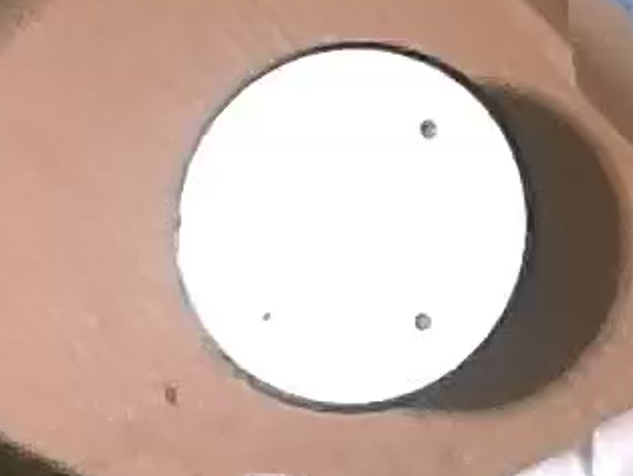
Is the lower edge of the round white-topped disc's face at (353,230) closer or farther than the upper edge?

Closer.

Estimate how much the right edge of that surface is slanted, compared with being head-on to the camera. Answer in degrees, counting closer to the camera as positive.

14

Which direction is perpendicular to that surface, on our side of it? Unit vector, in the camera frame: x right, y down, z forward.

(-0.26, -0.17, -0.95)

